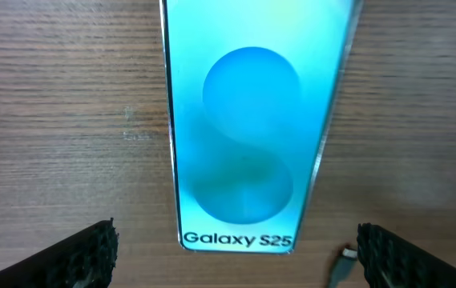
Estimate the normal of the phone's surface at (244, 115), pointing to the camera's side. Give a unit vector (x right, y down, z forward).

[-0.01, 0.50, -0.87]

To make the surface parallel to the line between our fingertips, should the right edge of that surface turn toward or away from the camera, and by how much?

Turn it 2° toward the camera.

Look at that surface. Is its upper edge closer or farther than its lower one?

Closer.

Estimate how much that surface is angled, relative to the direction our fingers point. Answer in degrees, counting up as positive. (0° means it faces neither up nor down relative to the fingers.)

-4

